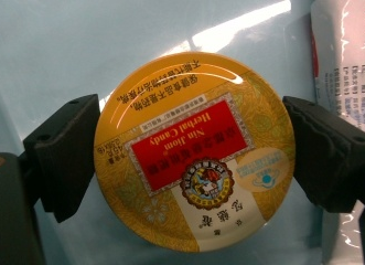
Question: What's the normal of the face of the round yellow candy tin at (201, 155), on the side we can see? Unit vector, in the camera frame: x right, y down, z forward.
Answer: x=-0.02, y=0.06, z=-1.00

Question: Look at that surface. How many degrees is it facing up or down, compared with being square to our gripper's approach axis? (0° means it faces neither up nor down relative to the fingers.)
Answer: Up by 14°.

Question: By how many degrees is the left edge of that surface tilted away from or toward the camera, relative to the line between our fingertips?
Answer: Away by 3°.

